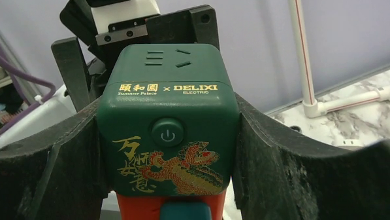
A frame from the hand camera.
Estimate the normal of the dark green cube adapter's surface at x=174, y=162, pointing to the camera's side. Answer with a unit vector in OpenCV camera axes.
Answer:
[0.07, 0.57, -0.82]
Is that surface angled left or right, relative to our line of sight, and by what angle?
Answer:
0 degrees
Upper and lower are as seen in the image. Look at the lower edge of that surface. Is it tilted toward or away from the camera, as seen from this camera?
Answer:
away from the camera
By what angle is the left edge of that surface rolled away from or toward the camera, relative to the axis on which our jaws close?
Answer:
toward the camera by 1 degree
